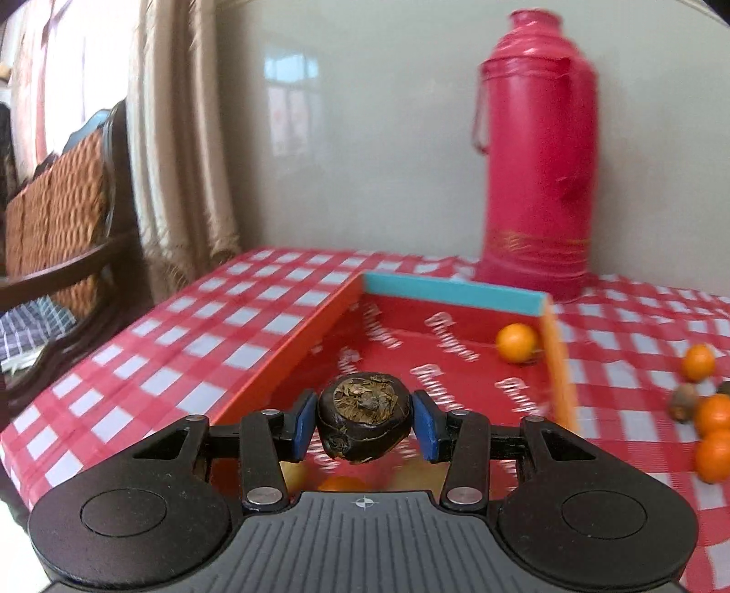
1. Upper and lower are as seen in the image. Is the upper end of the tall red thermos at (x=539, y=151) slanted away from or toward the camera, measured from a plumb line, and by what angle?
0°
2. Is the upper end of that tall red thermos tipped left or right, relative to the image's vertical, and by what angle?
left by 3°
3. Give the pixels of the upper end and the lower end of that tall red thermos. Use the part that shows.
(x=520, y=8) and (x=534, y=298)
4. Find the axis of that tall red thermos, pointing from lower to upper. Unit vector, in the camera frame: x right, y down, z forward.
[-0.11, -0.91, -0.40]
